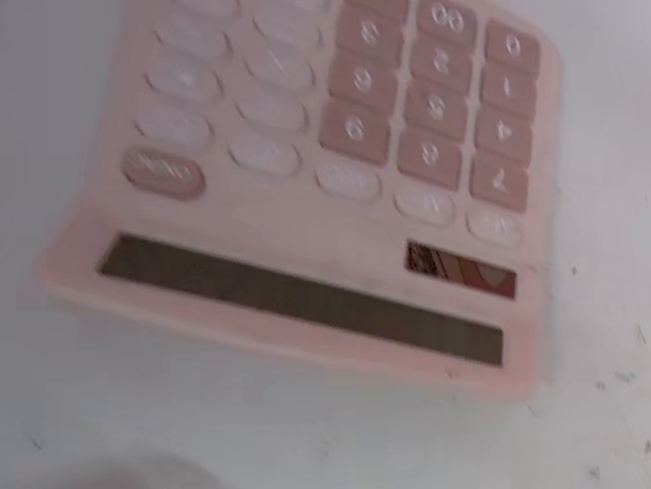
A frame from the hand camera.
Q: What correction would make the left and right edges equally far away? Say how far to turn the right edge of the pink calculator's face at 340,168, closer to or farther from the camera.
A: 0 degrees.
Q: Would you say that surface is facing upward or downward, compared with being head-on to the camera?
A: Upward.
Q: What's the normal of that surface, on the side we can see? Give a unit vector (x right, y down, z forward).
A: [-0.03, -0.56, -0.83]
